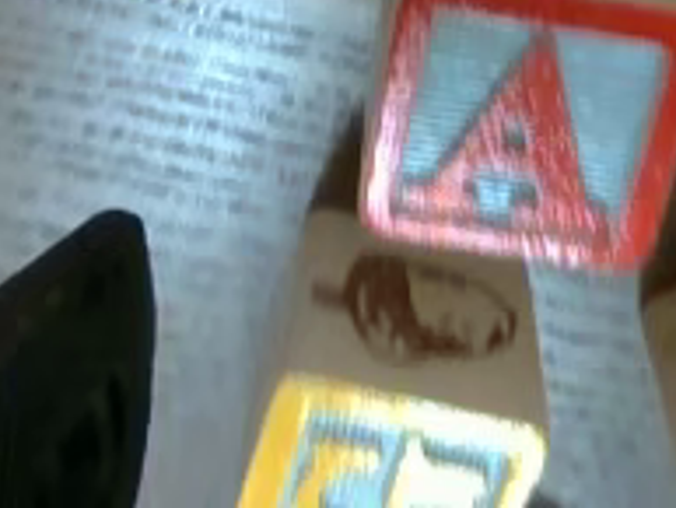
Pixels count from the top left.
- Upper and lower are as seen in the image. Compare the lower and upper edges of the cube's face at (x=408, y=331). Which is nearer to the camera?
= lower
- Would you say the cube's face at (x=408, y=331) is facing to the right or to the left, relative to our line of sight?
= right
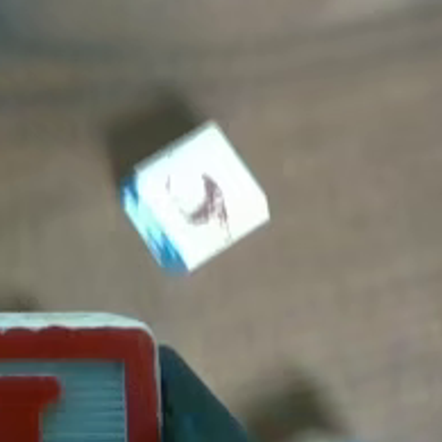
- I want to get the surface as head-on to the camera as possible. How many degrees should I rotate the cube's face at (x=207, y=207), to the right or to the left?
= turn it left by 19°
